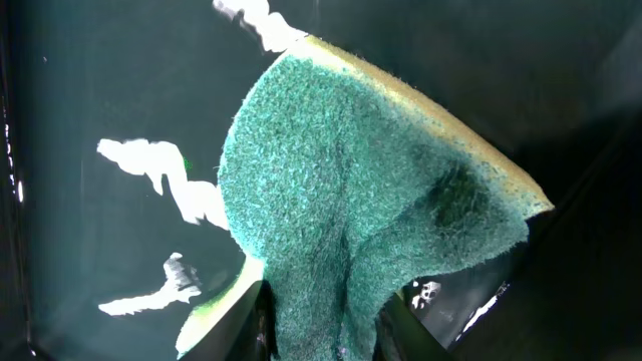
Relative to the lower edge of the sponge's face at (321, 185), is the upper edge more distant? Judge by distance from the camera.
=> Nope.
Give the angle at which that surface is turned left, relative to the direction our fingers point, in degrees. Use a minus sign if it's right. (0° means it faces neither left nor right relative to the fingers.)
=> 4
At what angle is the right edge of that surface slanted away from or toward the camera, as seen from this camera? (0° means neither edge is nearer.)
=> Toward the camera by 4°.
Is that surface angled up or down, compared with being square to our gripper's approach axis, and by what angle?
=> Up by 8°.
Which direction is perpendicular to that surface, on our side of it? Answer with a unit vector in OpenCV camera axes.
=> (-0.06, 0.30, -0.95)
